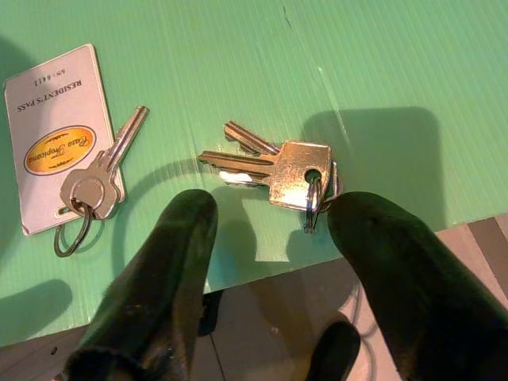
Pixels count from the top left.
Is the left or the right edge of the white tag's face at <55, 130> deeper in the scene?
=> left
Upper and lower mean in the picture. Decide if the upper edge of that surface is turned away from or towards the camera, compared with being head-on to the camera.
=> away
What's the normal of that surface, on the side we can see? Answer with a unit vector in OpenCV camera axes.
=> [-0.20, -0.17, -0.96]
